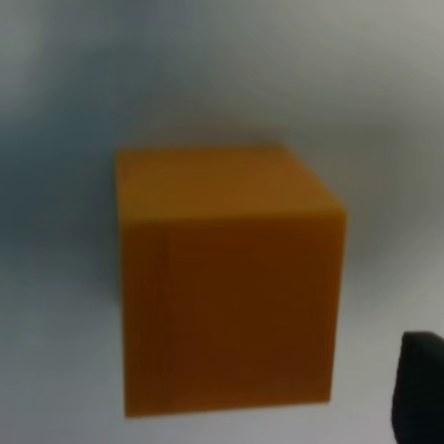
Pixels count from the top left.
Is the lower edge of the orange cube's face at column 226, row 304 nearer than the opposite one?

No.

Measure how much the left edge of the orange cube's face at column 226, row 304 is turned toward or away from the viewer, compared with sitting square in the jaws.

Toward by 6 deg.

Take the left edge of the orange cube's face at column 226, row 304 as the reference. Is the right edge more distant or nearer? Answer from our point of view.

More distant.

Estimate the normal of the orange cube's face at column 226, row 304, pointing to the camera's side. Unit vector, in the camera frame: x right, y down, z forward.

(0.17, 0.38, -0.91)

